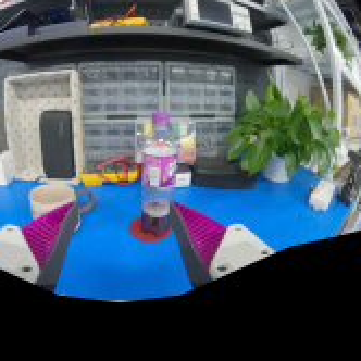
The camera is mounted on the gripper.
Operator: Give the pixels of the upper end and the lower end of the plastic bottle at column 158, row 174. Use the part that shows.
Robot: column 161, row 114 and column 152, row 233
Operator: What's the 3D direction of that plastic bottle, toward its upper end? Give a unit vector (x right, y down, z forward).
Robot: x=0.10, y=-0.91, z=-0.40
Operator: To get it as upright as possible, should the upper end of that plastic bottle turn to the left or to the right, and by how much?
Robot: turn it to the left by 1 degree
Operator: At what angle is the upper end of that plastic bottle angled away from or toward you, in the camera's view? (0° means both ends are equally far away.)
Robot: toward me by 25 degrees
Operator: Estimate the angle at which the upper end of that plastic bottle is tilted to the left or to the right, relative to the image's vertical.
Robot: to the right by 4 degrees
